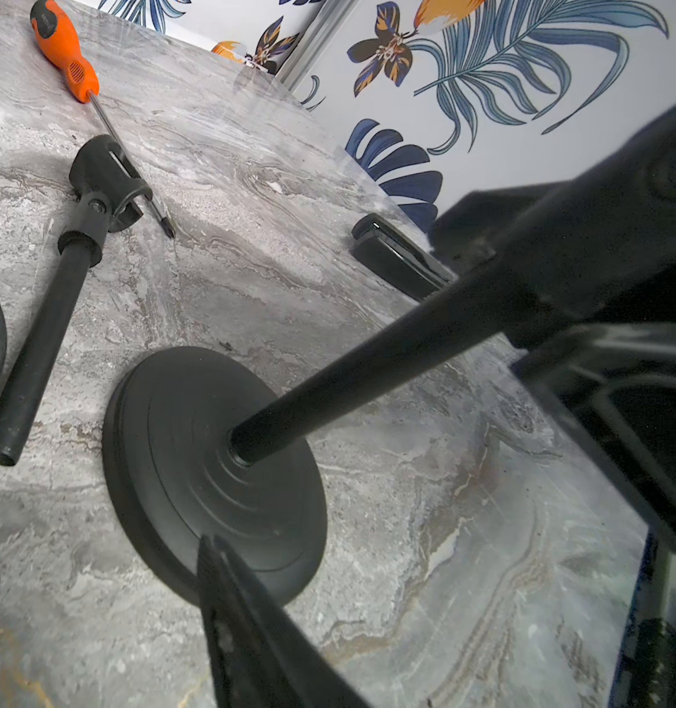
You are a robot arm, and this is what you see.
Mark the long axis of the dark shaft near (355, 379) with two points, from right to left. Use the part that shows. (518, 280) and (232, 452)
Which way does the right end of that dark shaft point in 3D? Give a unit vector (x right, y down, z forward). [0.70, -0.52, -0.49]
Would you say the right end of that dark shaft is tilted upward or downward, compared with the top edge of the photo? Up
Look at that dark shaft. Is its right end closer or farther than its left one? Closer
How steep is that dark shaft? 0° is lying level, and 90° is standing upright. 88 degrees
